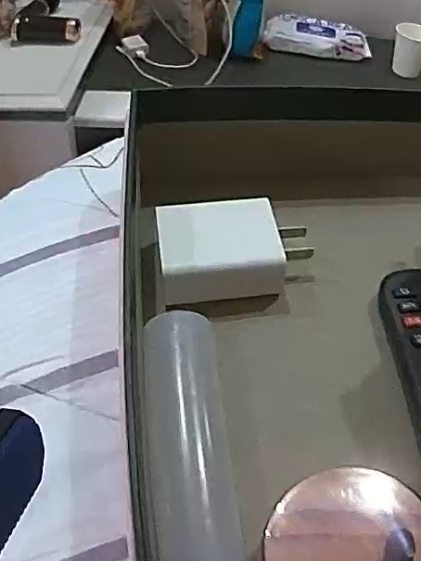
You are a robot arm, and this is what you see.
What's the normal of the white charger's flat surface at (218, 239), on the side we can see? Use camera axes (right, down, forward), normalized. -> [0.02, -0.62, -0.78]
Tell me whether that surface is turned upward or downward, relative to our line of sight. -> up
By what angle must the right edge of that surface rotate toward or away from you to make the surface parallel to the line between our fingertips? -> turn it toward me by 5°
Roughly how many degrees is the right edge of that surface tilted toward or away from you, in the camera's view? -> away by 3°
